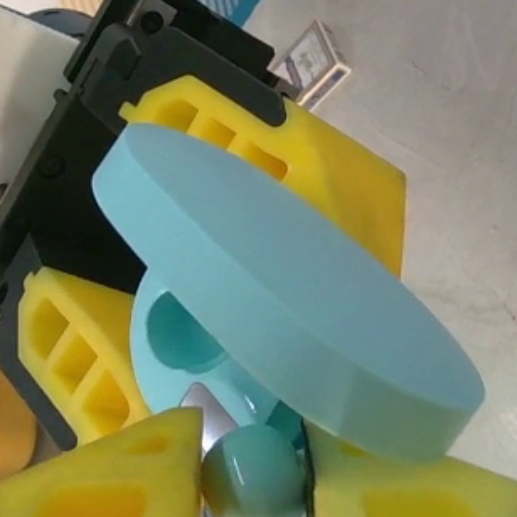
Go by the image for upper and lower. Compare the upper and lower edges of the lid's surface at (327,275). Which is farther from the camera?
the upper edge

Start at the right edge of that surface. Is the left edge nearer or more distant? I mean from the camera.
nearer

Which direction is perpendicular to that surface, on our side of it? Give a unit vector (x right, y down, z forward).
(0.52, -0.75, -0.41)

